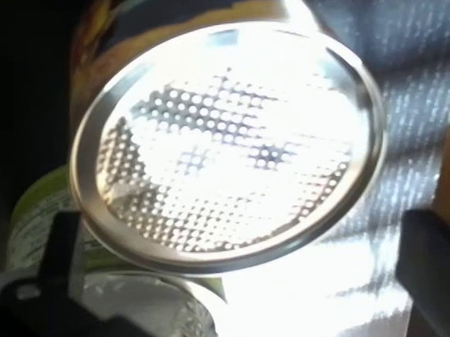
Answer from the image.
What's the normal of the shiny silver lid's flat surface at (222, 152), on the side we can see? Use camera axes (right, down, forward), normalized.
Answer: (0.19, 0.61, -0.77)
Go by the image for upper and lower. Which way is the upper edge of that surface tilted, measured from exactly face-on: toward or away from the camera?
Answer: Toward the camera
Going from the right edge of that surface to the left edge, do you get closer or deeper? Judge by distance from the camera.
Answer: Closer
